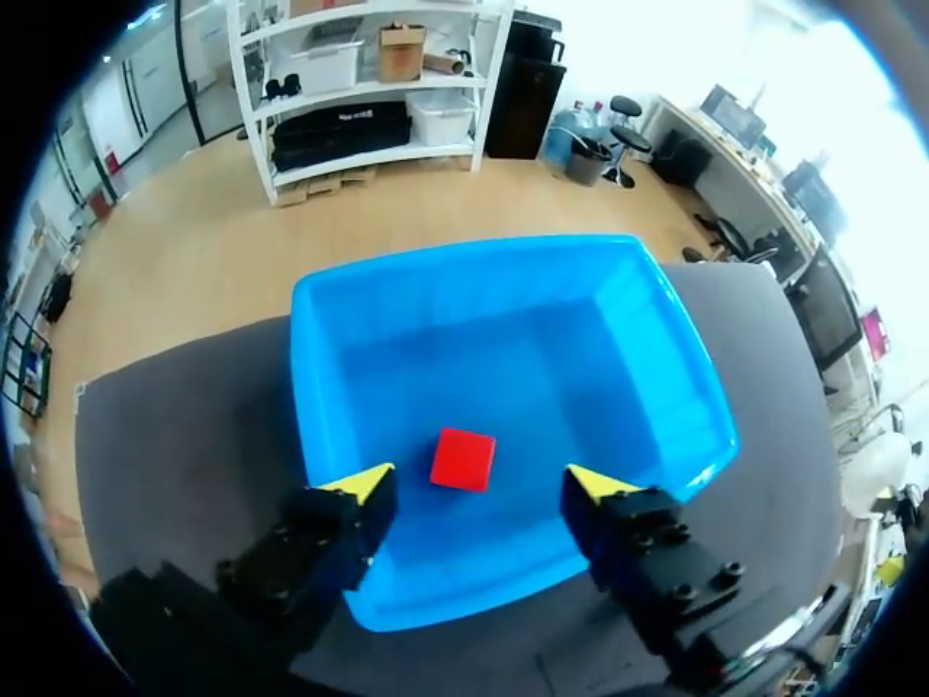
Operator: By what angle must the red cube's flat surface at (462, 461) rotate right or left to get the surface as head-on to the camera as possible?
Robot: turn it left by 9 degrees
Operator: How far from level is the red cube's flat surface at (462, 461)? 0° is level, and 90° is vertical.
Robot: 5 degrees
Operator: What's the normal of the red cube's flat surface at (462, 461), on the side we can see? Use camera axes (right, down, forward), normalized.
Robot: (0.16, -0.38, -0.91)
